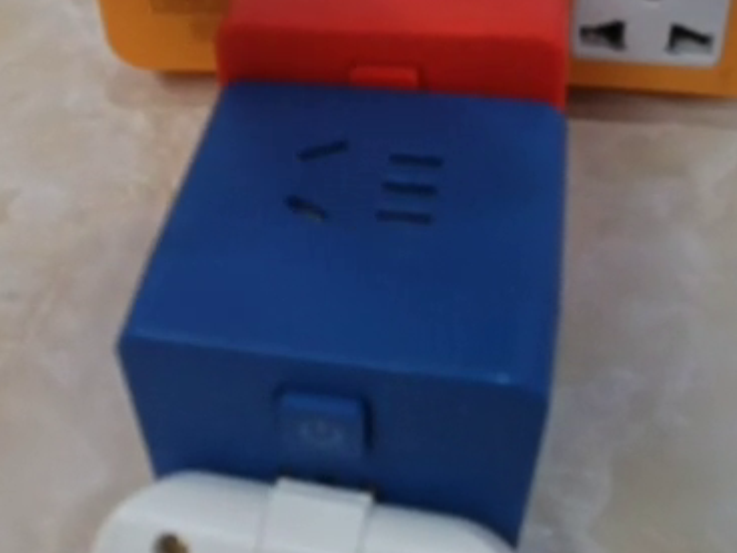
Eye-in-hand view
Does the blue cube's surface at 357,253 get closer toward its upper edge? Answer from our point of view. no
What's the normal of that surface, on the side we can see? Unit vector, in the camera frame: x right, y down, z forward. [-0.01, -0.68, -0.73]
